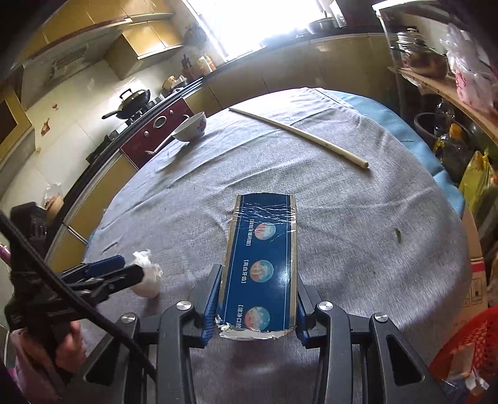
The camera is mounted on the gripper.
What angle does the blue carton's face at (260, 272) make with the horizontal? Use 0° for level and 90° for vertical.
20°
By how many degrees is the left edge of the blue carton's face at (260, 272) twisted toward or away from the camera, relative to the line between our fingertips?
away by 6°
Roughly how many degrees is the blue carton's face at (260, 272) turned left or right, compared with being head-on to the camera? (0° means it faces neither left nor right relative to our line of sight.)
left by 3°
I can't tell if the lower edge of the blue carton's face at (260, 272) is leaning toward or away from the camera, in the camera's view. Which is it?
toward
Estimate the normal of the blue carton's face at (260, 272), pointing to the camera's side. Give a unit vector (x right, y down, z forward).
(-0.11, -0.65, -0.75)
